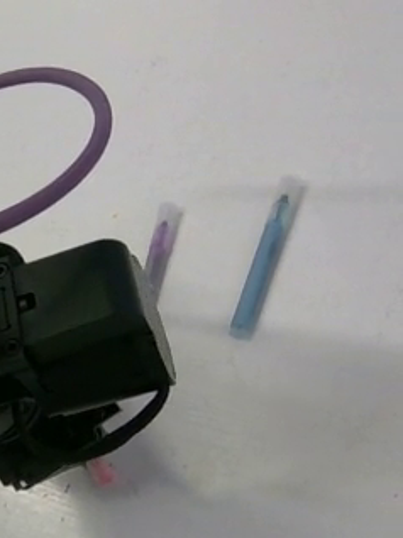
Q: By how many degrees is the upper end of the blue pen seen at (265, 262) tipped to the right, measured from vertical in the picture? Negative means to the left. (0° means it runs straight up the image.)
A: 19
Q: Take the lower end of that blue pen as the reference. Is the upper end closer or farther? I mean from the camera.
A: Farther
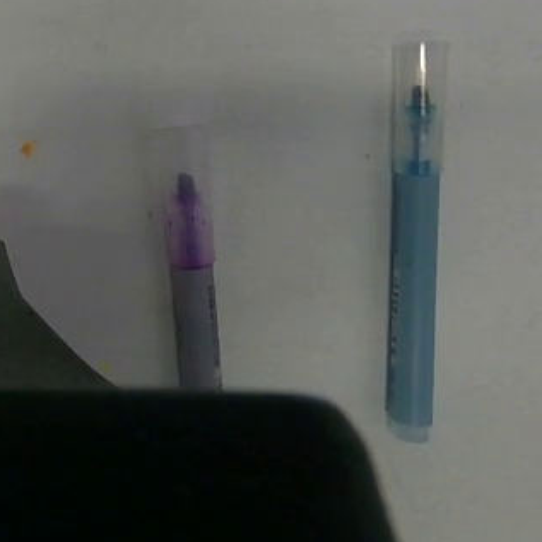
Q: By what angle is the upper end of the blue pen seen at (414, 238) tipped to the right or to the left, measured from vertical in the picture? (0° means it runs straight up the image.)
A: 2° right
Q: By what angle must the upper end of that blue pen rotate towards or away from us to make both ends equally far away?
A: Turn it 5° away from us
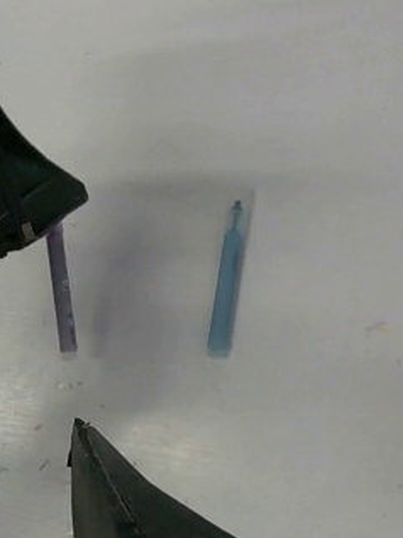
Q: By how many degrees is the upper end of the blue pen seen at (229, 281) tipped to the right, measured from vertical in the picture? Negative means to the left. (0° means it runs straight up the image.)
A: 9
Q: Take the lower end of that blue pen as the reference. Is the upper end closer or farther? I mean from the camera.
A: Farther
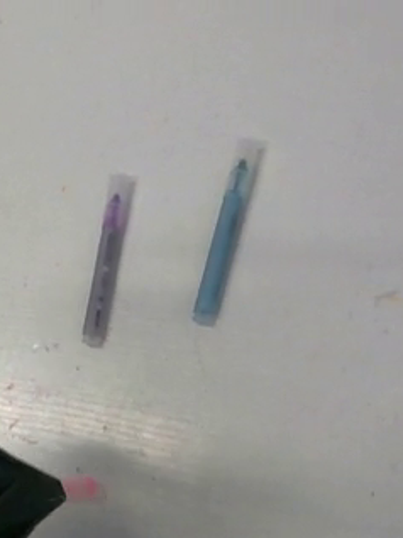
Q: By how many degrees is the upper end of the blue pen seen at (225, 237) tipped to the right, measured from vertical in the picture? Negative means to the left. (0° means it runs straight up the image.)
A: 15
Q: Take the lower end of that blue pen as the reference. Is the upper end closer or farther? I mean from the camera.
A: Farther
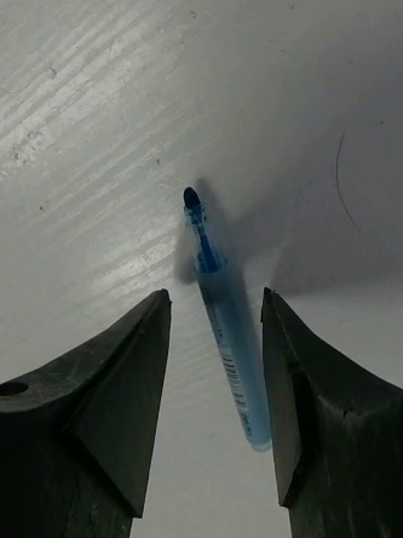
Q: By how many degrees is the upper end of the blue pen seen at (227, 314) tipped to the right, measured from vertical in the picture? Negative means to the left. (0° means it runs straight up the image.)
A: -16
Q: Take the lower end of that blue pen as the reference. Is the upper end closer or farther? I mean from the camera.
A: Closer
